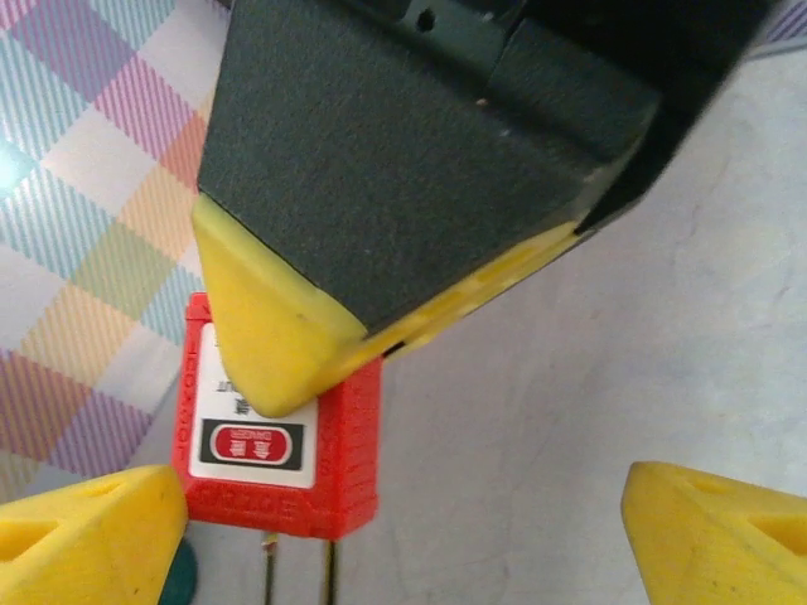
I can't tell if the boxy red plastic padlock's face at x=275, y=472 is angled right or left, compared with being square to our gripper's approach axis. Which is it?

left

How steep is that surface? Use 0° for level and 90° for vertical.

35 deg

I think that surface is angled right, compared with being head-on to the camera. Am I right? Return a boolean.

false

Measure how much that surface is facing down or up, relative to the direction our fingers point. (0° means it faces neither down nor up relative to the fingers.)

31 deg up

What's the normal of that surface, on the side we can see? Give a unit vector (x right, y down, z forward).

(-0.24, -0.08, -0.97)

